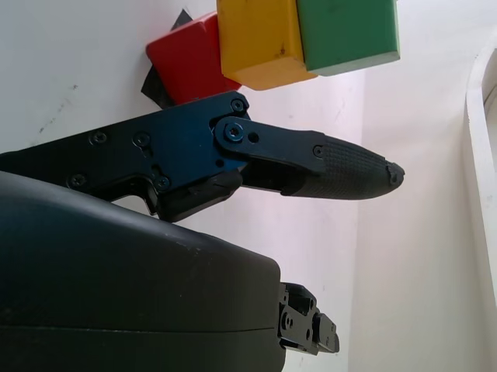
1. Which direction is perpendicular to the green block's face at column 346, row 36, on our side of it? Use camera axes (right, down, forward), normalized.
x=-0.38, y=0.19, z=-0.91
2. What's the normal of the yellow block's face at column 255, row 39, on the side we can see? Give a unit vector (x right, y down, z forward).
x=-0.46, y=0.05, z=-0.89
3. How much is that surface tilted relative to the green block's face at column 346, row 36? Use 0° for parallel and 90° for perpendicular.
10 degrees.
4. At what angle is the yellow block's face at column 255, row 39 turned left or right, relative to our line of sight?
Left by 28 degrees.
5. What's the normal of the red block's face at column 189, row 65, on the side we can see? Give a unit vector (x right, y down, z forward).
x=-0.38, y=0.62, z=-0.69
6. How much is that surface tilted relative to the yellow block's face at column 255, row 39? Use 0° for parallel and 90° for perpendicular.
35 degrees.
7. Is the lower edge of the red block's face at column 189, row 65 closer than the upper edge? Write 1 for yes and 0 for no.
0
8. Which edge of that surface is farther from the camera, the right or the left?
The left edge.
